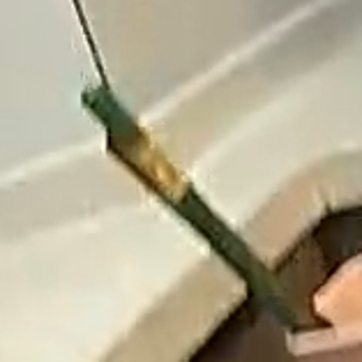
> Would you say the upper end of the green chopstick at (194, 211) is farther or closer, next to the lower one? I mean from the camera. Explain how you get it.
Ends: upper (83, 89); lower (309, 331)
Axis, lower to upper (right, down, forward): x=-0.65, y=-0.67, z=-0.36
Result: Closer.
